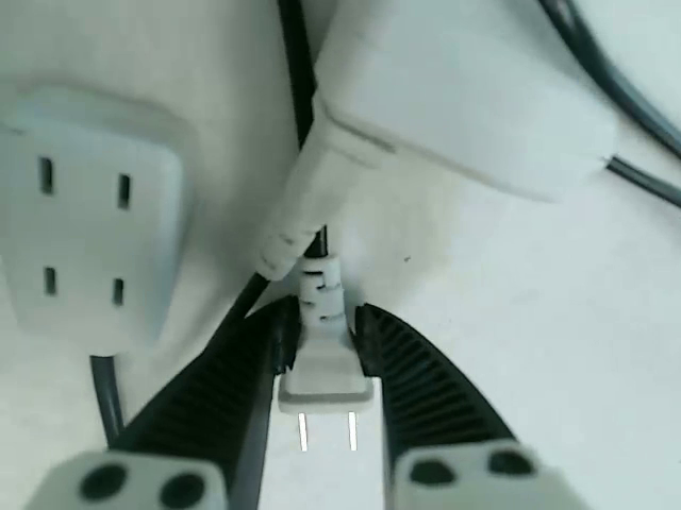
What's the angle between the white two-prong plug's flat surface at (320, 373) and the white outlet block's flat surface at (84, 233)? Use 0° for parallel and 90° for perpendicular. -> 37 degrees
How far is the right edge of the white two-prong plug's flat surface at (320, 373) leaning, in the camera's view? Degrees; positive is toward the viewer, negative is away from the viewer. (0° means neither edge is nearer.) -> 3
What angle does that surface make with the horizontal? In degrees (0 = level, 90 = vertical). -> 34 degrees
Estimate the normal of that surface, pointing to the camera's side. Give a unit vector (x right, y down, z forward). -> (-0.01, -0.15, -0.99)
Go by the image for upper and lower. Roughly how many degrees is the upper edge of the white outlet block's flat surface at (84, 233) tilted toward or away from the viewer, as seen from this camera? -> toward by 27 degrees
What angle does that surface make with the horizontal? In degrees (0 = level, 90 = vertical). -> 3 degrees
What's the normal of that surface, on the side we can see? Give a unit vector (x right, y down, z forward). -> (0.12, 0.46, -0.88)
